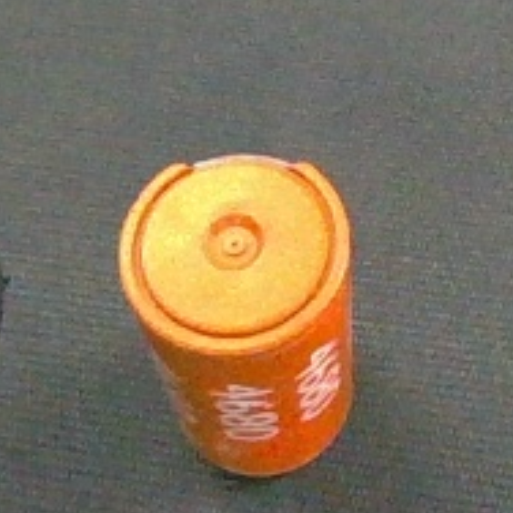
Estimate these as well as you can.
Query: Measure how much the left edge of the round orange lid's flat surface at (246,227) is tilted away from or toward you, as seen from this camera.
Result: away by 5°
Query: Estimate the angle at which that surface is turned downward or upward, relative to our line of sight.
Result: up by 32°
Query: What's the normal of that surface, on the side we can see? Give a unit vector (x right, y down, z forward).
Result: (-0.07, -0.50, -0.86)
